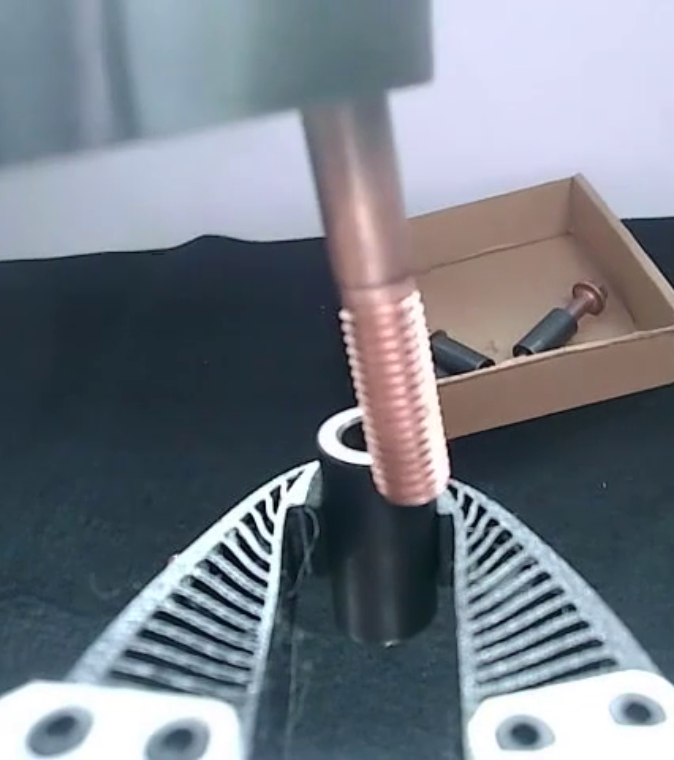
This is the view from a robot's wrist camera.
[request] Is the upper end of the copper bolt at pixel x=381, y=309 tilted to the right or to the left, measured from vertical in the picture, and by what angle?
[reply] 10° to the left
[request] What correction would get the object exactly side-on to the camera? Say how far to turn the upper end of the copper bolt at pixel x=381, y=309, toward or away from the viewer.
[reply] turn it 20° away from the viewer
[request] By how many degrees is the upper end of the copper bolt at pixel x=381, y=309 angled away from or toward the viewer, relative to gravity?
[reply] 17° away from the viewer
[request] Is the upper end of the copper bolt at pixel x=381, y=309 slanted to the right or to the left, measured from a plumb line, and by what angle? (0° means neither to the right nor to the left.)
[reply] 6° to the right
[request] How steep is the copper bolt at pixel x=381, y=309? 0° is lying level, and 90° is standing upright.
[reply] 72°
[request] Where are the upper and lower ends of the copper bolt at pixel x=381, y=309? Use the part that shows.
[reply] x=343, y=100 and x=416, y=504
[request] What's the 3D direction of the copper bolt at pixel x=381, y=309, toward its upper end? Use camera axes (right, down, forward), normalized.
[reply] [-0.19, -0.90, -0.39]
